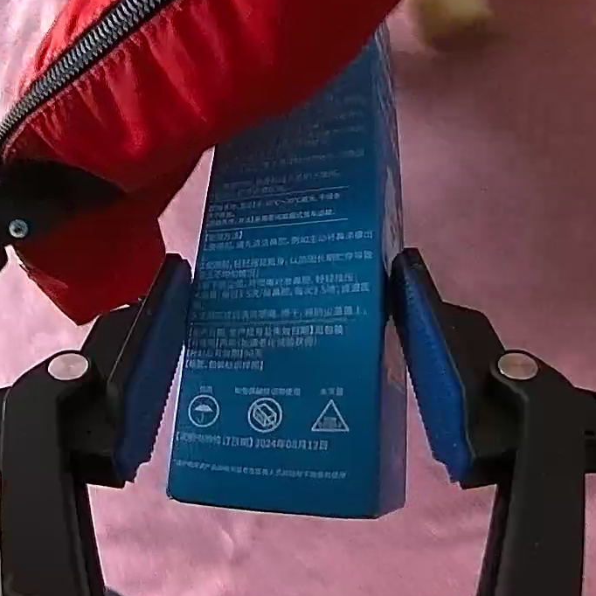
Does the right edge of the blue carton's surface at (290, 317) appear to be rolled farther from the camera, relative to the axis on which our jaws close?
Nope.
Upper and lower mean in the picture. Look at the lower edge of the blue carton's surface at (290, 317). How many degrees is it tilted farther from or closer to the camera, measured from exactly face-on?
Closer by 17°.
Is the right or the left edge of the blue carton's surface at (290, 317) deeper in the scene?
Left.
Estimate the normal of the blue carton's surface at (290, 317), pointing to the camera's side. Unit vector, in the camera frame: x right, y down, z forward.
[-0.29, -0.31, -0.90]
